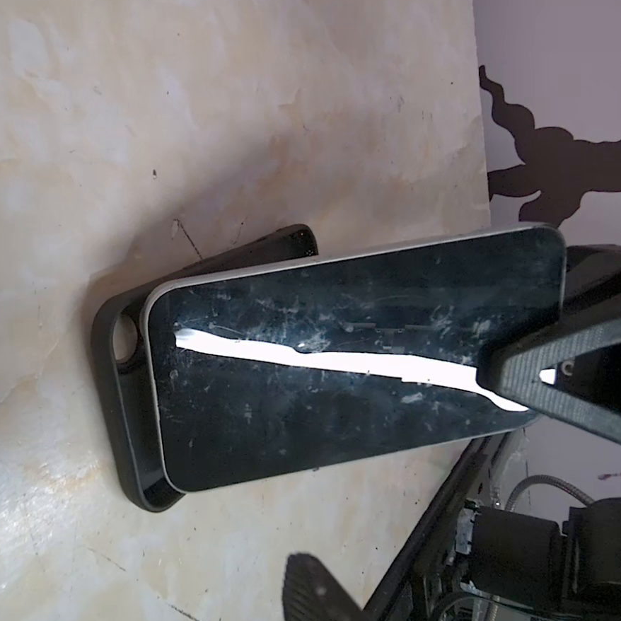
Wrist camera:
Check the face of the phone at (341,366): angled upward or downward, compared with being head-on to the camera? downward
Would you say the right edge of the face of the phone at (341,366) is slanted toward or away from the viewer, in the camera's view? away from the viewer
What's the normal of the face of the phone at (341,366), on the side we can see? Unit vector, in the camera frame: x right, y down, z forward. x=0.47, y=0.19, z=-0.86
